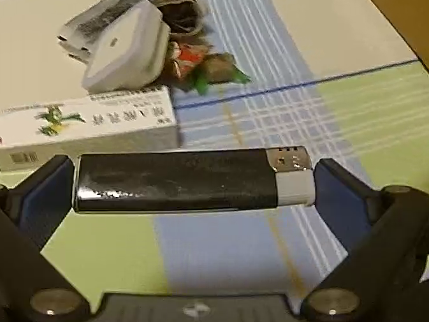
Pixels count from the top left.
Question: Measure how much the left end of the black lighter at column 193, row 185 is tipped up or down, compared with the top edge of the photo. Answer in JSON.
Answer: {"direction": "down", "degrees": 2}

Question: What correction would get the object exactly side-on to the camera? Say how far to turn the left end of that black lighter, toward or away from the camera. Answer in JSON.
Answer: {"turn": "away", "degrees": 1}

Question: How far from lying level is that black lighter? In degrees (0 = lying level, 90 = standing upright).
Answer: 1°.

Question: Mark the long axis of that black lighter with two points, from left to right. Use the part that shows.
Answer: column 71, row 185 and column 315, row 178

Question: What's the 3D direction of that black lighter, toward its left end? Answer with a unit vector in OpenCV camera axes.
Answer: (-1.00, 0.03, -0.05)

